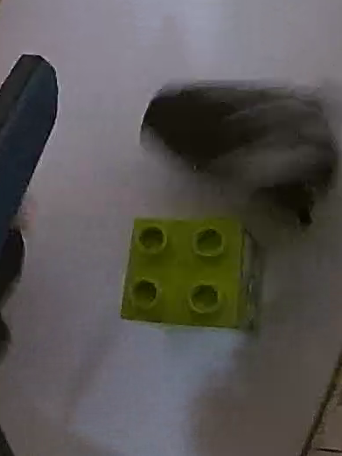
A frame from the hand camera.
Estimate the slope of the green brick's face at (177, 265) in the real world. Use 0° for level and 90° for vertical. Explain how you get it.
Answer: Normal (right, down, forward): [-0.30, -0.15, -0.94]
Up: [-0.34, -0.24, -0.91]
Result: 6°
